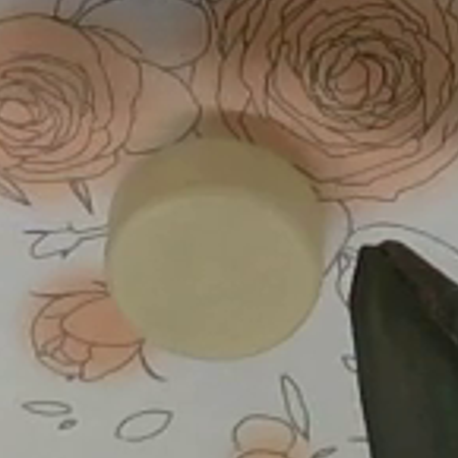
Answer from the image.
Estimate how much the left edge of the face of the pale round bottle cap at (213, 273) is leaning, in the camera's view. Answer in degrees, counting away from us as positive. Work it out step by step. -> Normal (right, down, forward): x=-0.03, y=0.56, z=-0.83
Result: 3
